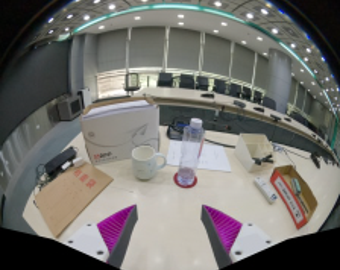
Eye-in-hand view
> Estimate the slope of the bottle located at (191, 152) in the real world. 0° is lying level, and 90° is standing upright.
86°
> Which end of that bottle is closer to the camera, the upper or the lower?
upper
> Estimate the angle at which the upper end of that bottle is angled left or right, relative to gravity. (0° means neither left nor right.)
0°
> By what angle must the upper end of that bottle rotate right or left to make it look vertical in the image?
turn it 11° left
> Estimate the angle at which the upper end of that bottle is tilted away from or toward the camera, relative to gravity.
4° away
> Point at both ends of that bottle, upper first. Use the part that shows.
(197, 118) and (183, 186)
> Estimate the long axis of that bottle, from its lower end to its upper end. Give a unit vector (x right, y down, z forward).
x=0.08, y=-0.91, z=-0.41
